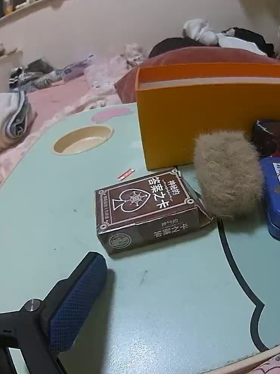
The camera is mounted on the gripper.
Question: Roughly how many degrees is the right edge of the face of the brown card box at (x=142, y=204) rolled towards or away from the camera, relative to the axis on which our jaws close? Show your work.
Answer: Normal (right, down, forward): x=-0.21, y=-0.75, z=-0.62
Line between the fingertips: x=0.96, y=0.01, z=-0.26
Result: 2 degrees towards

